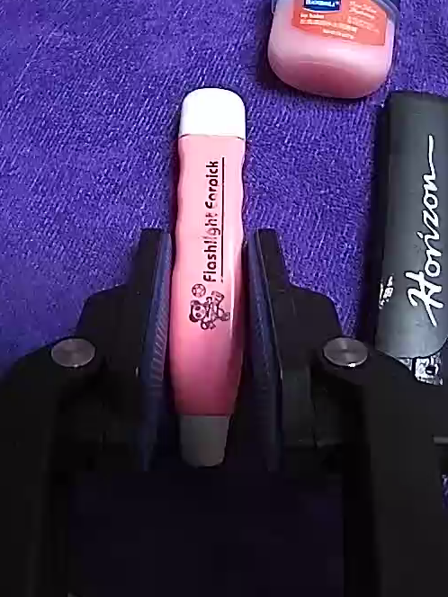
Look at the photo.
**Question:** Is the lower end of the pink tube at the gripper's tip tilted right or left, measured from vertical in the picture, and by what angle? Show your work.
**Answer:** Ends: lower (x=205, y=465); upper (x=212, y=88)
Result: 1° left

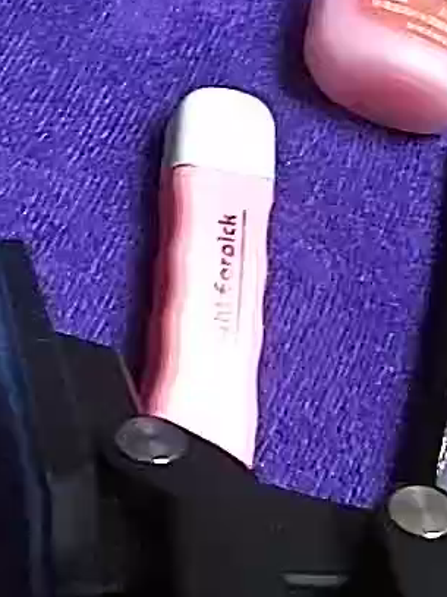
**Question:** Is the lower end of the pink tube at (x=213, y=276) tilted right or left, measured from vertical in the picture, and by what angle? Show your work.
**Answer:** Ends: lower (x=193, y=463); upper (x=223, y=88)
Result: 4° left

